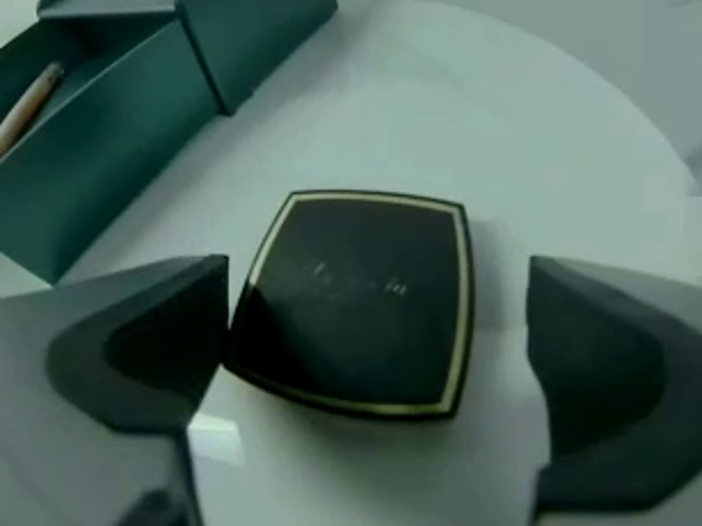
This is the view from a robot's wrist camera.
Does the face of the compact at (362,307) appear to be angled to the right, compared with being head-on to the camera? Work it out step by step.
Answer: Normal (right, down, forward): x=-0.17, y=-0.41, z=-0.90
Result: No.
